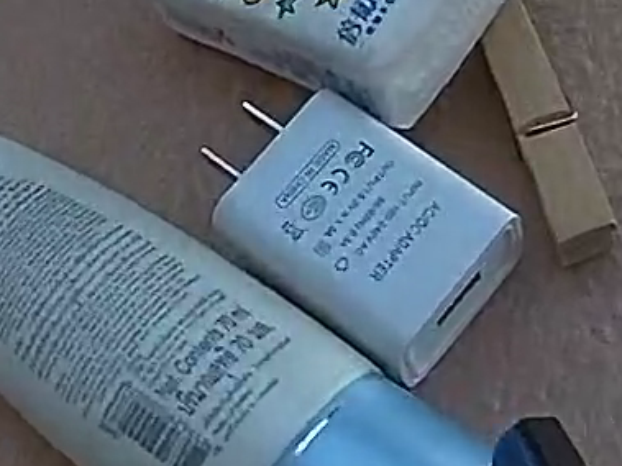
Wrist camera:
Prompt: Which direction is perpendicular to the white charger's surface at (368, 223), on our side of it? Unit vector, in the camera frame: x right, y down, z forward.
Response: [-0.20, -0.41, -0.89]

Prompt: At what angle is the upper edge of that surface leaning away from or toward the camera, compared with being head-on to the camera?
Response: away from the camera by 25°

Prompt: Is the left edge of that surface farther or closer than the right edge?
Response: farther

